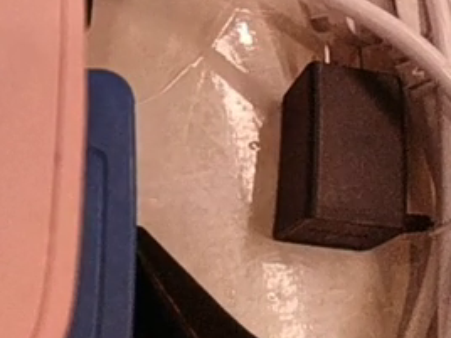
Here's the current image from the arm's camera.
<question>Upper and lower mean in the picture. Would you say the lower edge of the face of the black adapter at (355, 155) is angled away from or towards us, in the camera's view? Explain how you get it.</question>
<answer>Normal (right, down, forward): x=0.33, y=-0.31, z=-0.89
Result: towards us</answer>
